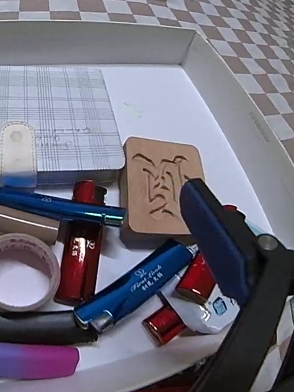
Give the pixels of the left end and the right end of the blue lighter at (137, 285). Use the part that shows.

(80, 326) and (189, 239)

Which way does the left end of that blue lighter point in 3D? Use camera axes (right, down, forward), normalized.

x=-0.65, y=0.45, z=-0.61

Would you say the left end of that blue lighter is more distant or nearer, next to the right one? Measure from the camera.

nearer

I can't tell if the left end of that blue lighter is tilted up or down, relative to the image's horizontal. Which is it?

down

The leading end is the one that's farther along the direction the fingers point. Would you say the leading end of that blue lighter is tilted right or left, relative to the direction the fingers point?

right

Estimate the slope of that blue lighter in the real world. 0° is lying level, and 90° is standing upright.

5°

